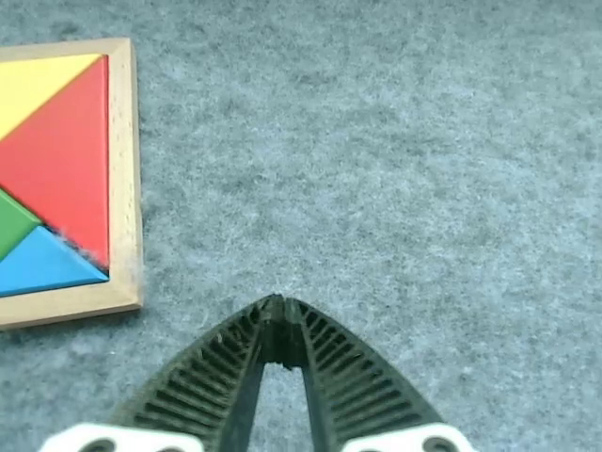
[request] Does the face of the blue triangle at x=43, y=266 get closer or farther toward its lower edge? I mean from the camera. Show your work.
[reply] Normal (right, down, forward): (0.05, -0.36, -0.93)
Result: Closer.
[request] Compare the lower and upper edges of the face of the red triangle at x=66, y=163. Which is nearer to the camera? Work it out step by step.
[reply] Normal (right, down, forward): (0.07, -0.37, -0.93)
Result: The lower edge.
